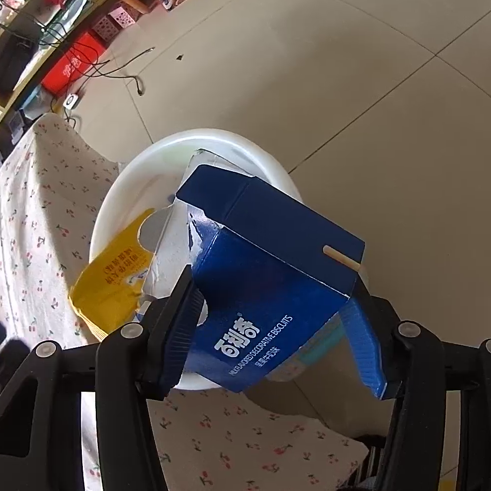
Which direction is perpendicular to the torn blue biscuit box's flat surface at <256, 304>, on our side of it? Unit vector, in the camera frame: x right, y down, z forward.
[-0.24, 0.53, -0.81]

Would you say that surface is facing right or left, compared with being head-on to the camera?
Left.

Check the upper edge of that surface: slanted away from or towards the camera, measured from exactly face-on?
Towards the camera.

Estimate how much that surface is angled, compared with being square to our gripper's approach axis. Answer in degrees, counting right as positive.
-10

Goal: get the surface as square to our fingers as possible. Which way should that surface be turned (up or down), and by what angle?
Turn it 8 degrees up.

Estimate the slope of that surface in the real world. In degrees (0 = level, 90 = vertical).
43 degrees.

